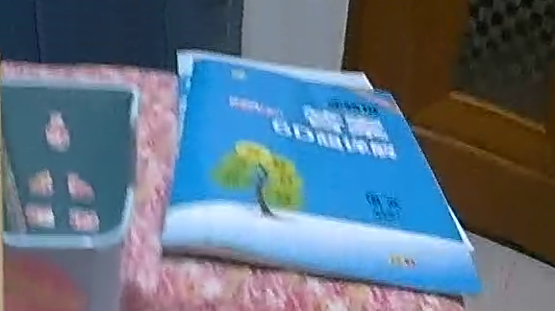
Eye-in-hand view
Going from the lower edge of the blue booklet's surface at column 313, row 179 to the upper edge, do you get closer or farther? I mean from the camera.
farther
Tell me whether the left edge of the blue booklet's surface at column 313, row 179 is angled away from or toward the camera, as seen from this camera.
toward
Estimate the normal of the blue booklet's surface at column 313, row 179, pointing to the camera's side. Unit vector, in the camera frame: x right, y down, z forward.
x=0.22, y=-0.87, z=-0.45
